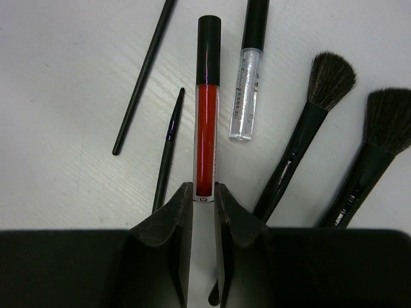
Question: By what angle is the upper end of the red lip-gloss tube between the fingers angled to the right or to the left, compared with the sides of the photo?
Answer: 2 deg right

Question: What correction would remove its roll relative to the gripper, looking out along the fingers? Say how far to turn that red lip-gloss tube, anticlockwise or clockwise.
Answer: turn it 3 deg anticlockwise

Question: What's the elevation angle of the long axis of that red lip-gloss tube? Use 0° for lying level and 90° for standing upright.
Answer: 10 deg

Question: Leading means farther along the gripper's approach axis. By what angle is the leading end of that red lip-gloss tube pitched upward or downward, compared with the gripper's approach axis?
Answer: 50 deg up

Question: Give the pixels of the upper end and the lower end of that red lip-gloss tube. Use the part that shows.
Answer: (209, 15) and (204, 201)

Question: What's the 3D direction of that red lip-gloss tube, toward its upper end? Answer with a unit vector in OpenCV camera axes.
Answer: [0.03, -0.99, -0.16]

